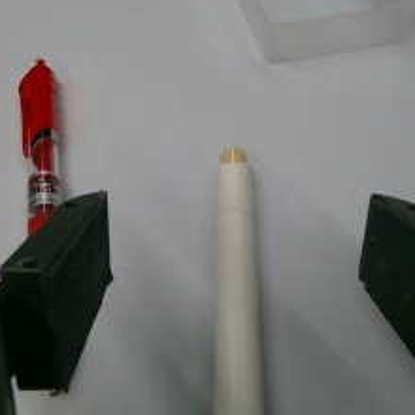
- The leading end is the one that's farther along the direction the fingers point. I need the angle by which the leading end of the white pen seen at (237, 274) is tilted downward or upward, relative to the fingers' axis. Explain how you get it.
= Ends: upper (233, 149); lower (240, 414)
Axis, lower to upper (right, down, forward): [0.01, -0.86, 0.52]
Fingers: [-0.03, -0.35, 0.94]
Result: upward by 38 deg
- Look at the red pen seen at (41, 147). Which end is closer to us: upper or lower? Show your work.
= Ends: upper (37, 59); lower (46, 231)
Axis, lower to upper (right, down, forward): [-0.28, -0.79, 0.55]
Result: the lower end
